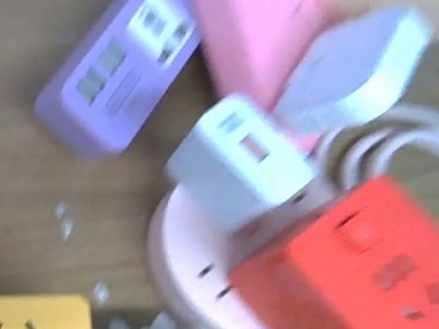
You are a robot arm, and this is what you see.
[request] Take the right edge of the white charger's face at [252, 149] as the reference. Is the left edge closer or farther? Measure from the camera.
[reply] Closer.
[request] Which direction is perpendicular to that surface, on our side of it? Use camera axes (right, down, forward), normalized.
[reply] x=0.37, y=-0.39, z=-0.84
